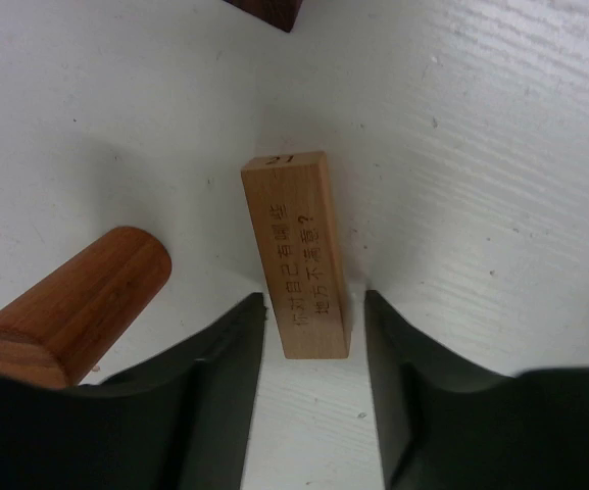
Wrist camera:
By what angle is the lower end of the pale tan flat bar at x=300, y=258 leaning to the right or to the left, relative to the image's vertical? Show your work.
Ends: lower x=320, y=364; upper x=280, y=153
Result: Right by 11 degrees
